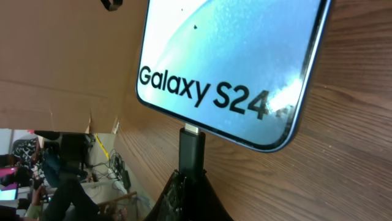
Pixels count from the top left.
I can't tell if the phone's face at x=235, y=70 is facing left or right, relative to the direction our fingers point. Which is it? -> Left.
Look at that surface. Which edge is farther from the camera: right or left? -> The left edge.
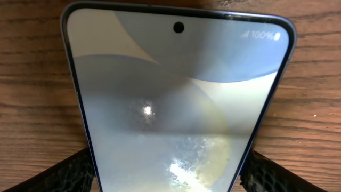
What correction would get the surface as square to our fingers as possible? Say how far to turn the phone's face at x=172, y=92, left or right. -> Turn it 1° right.
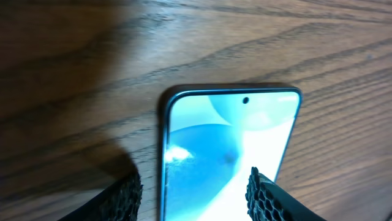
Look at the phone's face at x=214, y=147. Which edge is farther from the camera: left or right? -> The right edge.
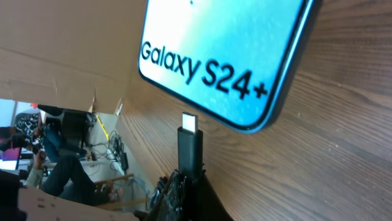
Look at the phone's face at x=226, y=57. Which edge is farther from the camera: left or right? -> The left edge.
